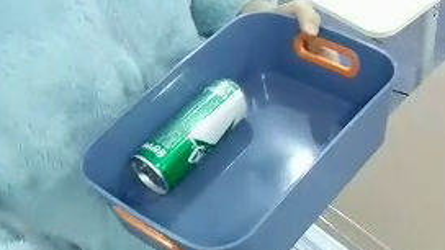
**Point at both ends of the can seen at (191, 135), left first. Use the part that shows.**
(143, 182) and (241, 89)

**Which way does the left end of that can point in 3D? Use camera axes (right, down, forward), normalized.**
[-0.65, 0.63, -0.41]

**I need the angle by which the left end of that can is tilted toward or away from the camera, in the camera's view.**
22 degrees toward

